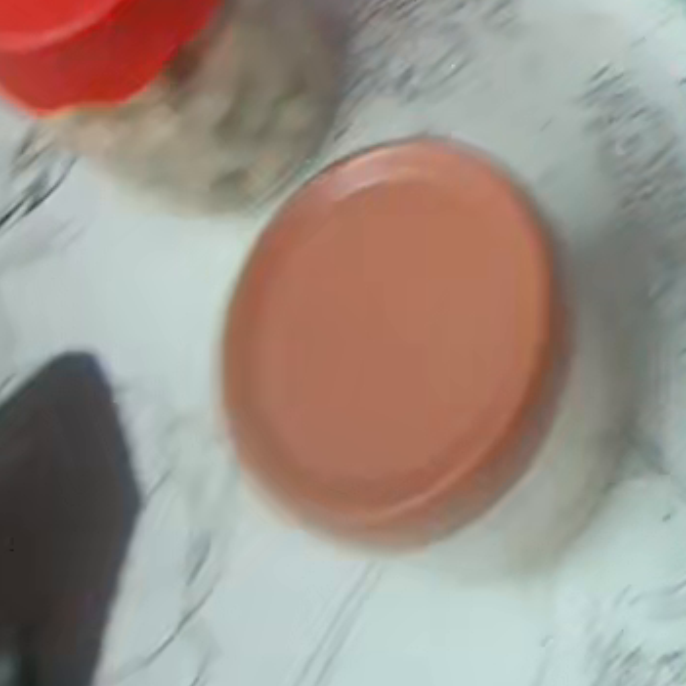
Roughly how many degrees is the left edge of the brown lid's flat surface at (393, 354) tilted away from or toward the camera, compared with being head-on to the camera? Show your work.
Normal (right, down, forward): x=-0.35, y=-0.22, z=-0.91
Result: away by 19 degrees
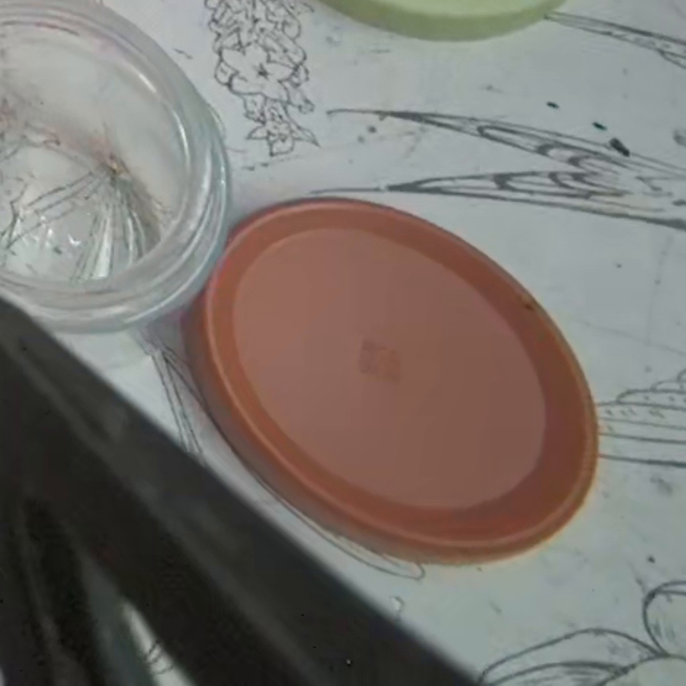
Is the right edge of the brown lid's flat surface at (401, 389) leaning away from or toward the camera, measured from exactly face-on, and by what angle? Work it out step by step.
Normal (right, down, forward): x=0.17, y=-0.17, z=-0.97
Result: away by 12 degrees
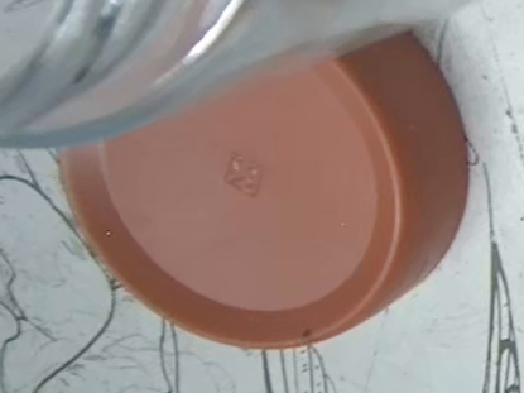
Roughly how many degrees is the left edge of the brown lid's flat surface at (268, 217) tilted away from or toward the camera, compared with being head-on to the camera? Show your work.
Normal (right, down, forward): x=-0.63, y=0.33, z=-0.70
Result: away by 42 degrees
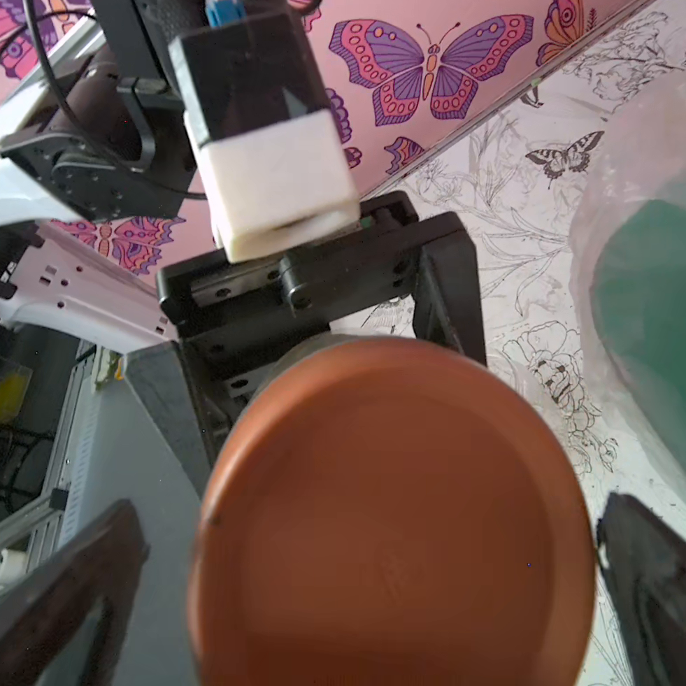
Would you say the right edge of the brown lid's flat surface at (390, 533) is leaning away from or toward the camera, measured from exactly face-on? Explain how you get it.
Normal (right, down, forward): x=0.08, y=0.13, z=-0.99
Result: away
